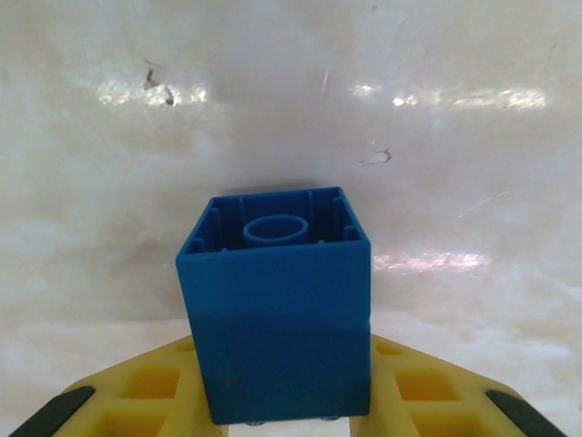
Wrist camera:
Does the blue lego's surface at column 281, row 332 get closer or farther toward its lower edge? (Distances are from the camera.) Farther
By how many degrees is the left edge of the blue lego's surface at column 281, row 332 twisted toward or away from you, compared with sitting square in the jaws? 0 degrees
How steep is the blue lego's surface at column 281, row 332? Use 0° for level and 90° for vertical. 3 degrees
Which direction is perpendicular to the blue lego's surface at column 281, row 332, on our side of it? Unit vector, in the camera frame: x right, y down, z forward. x=0.01, y=0.33, z=-0.94
